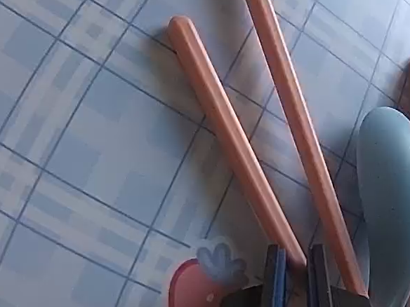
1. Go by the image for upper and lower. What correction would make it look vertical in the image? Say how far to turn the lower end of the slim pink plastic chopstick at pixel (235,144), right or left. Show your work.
Ends: lower (299,271); upper (175,16)
Result: turn it 26° left
